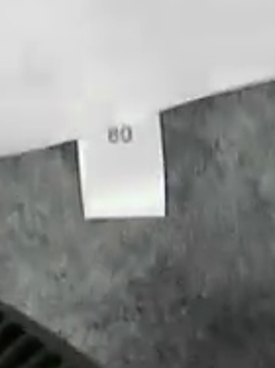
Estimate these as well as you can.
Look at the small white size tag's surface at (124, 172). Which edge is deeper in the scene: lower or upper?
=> the lower edge
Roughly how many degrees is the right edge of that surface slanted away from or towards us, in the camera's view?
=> away from us by 9 degrees
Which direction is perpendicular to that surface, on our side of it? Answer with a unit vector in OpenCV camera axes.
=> [0.15, 0.35, -0.92]
